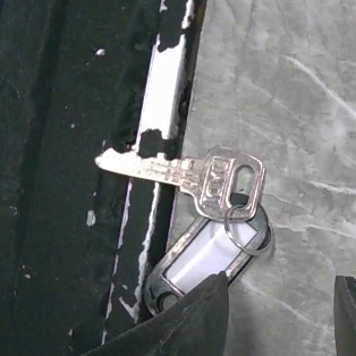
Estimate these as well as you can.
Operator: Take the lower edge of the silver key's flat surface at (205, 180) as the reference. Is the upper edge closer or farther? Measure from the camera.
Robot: Farther
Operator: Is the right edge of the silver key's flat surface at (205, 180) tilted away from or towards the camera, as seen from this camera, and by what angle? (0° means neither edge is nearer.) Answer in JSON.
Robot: {"direction": "towards", "degrees": 3}
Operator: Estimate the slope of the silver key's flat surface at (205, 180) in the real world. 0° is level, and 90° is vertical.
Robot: 3°
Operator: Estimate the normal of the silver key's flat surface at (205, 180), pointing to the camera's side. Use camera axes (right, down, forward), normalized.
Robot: [-0.11, -0.18, -0.98]
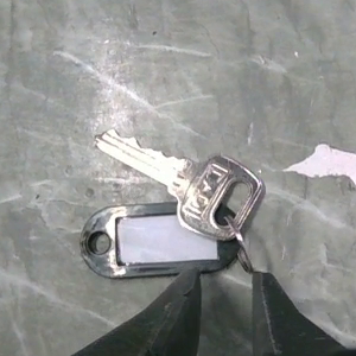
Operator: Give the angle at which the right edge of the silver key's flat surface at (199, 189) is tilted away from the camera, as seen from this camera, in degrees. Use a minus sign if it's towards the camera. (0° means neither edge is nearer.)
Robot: -10
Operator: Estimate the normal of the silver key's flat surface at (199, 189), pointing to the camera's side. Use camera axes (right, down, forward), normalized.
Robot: [-0.21, -0.12, -0.97]
